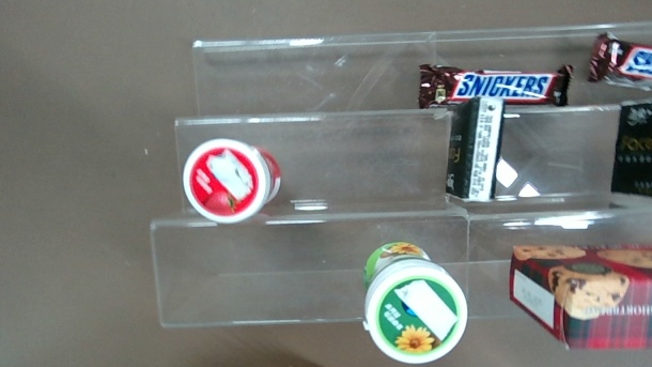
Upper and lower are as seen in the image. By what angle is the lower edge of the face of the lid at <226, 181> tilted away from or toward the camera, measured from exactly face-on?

away by 3°

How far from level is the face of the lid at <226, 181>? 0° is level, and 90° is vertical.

2°

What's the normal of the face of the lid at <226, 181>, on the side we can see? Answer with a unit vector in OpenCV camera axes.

(-0.01, 0.05, -1.00)

